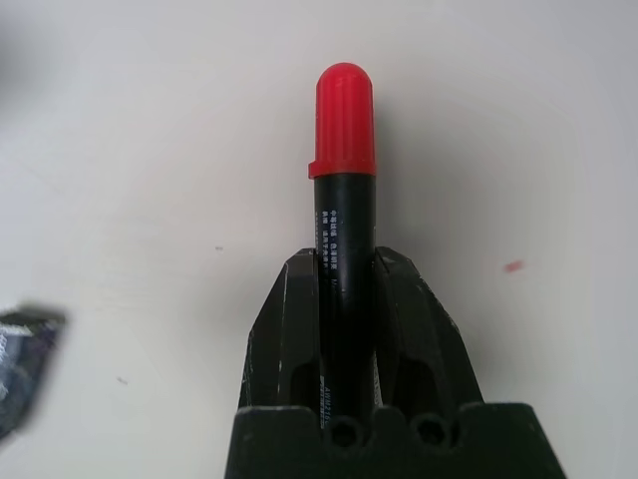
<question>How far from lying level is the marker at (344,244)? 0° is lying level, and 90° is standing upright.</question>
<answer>3 degrees</answer>
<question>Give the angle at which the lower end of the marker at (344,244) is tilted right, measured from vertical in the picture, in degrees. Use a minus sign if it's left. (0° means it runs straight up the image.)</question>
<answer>1</answer>
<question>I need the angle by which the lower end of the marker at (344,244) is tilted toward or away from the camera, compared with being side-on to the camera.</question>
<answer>4 degrees toward</answer>
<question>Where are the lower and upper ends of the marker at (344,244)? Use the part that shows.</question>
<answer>(346,427) and (342,63)</answer>
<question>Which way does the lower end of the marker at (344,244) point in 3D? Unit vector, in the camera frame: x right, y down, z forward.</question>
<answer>x=0.01, y=1.00, z=-0.08</answer>
